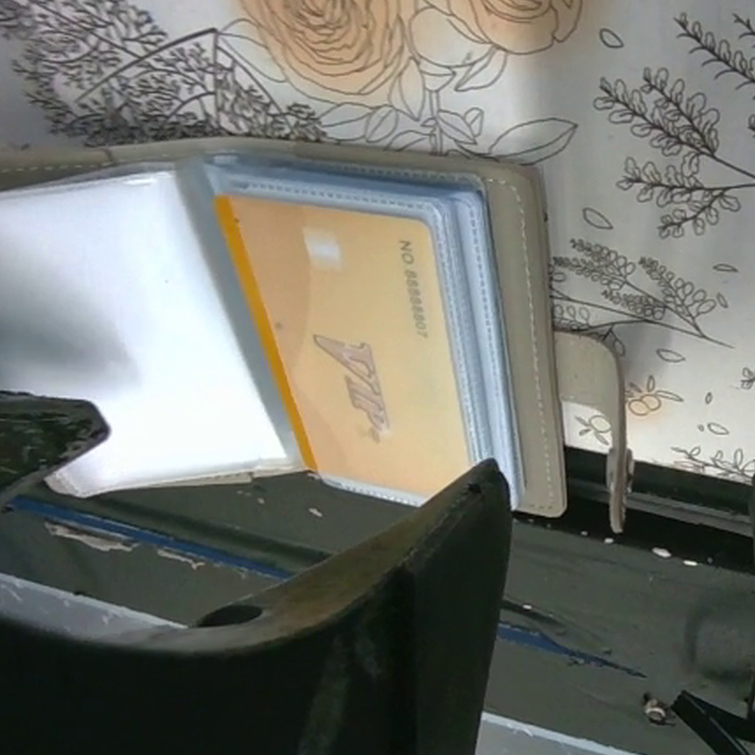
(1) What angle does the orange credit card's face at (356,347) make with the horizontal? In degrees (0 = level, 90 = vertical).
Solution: 2 deg
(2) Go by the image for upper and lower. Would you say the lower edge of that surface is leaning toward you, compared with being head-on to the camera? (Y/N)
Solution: N
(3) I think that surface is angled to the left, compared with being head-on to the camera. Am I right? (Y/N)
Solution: Y
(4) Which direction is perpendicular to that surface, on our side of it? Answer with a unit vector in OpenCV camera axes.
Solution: x=-0.46, y=0.58, z=-0.67
